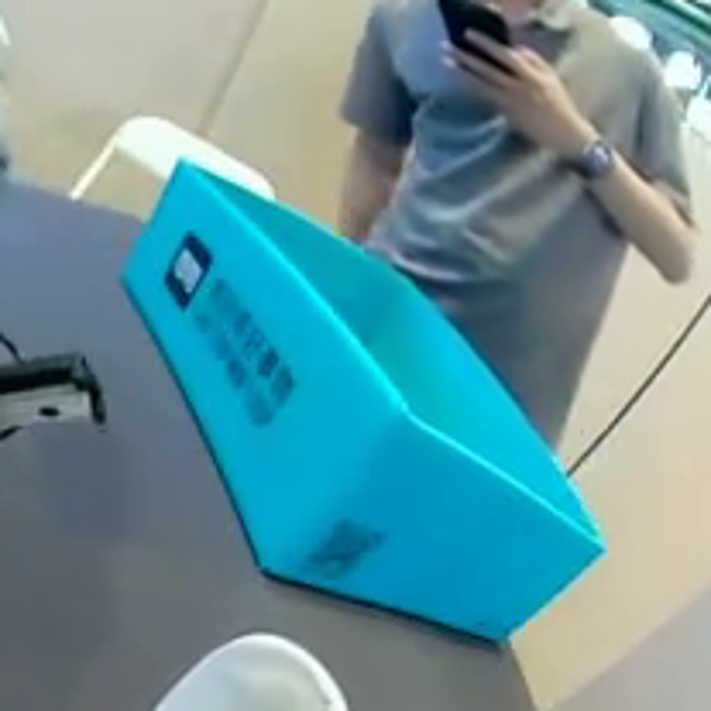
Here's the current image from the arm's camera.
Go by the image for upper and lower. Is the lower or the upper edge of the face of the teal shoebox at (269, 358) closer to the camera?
lower
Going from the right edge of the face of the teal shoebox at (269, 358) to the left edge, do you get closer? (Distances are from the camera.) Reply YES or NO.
NO
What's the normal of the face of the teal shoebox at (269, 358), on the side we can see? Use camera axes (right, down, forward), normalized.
[-0.66, -0.31, -0.68]
